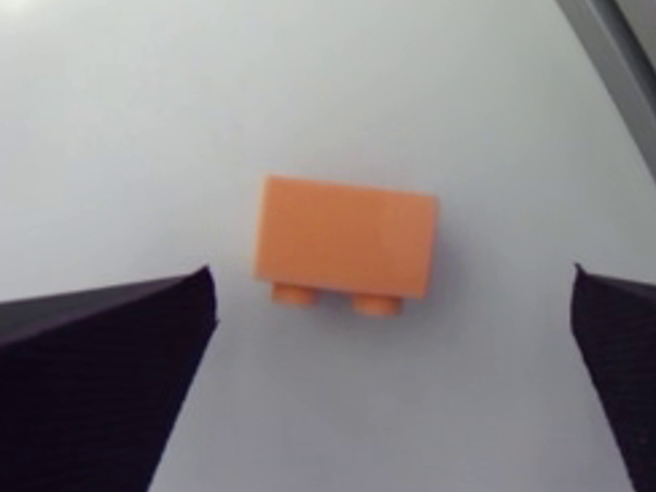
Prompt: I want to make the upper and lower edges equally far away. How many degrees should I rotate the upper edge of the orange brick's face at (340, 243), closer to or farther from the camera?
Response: turn it farther from the camera by 5°

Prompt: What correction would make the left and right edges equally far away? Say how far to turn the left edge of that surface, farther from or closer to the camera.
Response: turn it farther from the camera by 2°

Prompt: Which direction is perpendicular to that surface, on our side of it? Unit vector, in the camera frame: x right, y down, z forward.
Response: [0.01, 0.09, -1.00]

